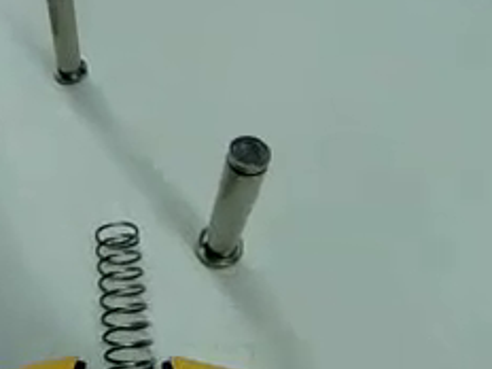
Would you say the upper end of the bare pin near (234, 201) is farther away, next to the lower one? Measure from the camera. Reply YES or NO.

NO

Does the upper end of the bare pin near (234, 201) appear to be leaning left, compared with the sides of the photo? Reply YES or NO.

NO

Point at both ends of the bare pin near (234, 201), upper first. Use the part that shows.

(254, 136) and (211, 266)

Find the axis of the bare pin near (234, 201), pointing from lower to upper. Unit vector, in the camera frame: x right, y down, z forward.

x=0.19, y=-0.55, z=-0.81

